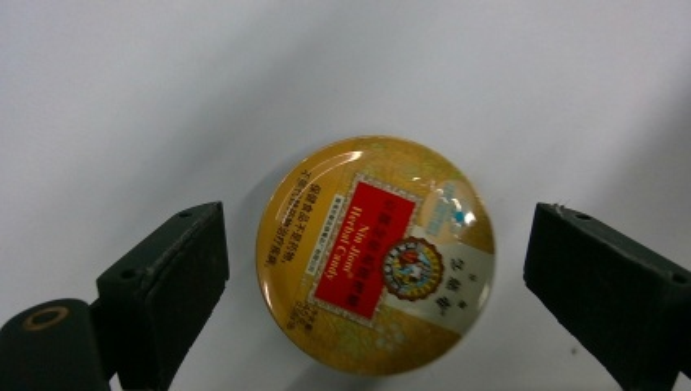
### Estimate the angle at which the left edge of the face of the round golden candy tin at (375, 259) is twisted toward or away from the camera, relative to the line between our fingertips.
away from the camera by 2°

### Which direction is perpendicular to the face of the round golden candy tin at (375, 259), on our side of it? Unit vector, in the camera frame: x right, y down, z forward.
x=-0.03, y=-0.01, z=-1.00

